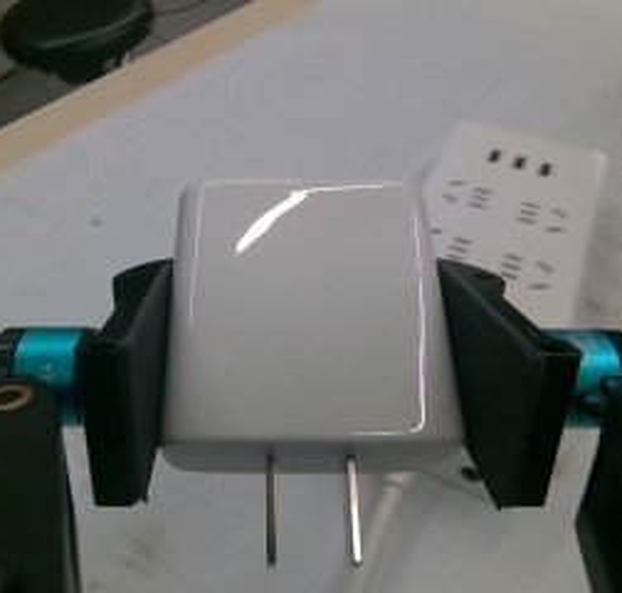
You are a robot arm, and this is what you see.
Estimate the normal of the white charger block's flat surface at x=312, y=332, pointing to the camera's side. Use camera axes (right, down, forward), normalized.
[0.08, -0.46, -0.89]

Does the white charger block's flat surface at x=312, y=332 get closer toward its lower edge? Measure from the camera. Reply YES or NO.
YES

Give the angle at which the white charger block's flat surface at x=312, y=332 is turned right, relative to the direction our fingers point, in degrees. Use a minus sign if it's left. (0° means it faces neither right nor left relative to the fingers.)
-1

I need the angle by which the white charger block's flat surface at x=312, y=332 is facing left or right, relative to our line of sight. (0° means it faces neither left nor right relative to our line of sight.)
Right by 5 deg.

